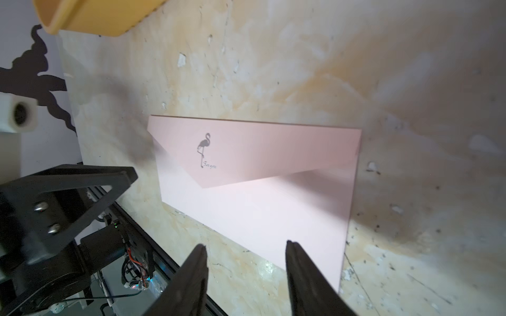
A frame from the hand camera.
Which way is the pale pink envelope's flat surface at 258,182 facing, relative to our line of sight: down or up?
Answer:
Down.
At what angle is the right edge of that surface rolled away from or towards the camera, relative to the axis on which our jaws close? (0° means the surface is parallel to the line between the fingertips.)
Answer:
35° towards the camera.
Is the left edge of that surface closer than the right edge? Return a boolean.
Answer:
False
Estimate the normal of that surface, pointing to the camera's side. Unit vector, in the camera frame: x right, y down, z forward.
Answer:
(-0.55, 0.24, -0.80)
